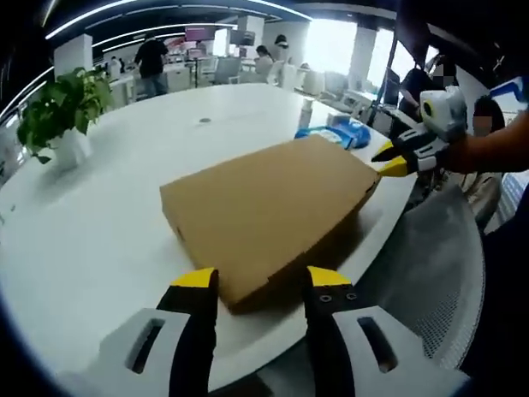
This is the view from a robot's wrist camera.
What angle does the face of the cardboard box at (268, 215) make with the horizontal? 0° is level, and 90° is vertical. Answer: 1 deg
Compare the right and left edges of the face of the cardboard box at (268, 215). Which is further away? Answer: The right edge
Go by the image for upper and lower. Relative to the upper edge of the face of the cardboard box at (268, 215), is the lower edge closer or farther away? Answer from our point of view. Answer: Closer
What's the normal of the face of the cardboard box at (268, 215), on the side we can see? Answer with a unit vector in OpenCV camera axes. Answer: x=0.12, y=-0.68, z=-0.72
